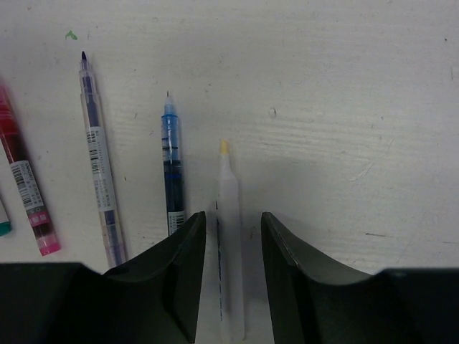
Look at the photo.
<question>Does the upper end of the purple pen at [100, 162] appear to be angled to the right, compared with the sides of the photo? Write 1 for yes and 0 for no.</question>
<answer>0</answer>
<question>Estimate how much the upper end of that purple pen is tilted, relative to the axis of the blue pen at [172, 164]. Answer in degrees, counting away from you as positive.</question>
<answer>3</answer>
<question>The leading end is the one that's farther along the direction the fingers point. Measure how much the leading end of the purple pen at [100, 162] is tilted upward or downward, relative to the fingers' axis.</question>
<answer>Up by 40°</answer>
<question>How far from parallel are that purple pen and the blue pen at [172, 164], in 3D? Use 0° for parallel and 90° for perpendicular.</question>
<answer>6°</answer>
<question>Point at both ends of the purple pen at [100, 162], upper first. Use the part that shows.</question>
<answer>[83, 51] and [117, 266]</answer>
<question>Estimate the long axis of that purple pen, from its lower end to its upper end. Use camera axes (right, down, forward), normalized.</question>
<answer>(-0.16, -0.99, 0.01)</answer>
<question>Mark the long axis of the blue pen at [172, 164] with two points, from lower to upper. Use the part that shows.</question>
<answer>[177, 234] and [168, 92]</answer>
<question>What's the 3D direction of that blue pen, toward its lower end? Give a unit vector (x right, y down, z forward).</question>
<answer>(0.06, 1.00, 0.00)</answer>
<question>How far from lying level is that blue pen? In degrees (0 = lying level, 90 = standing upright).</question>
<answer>0°</answer>
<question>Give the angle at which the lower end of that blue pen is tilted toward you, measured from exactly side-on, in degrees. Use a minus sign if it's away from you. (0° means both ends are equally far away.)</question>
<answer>2</answer>
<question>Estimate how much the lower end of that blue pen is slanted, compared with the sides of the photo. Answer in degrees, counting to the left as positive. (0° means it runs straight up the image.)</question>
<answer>-4</answer>
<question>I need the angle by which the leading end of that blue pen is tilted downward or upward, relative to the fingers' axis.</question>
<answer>Up by 41°</answer>
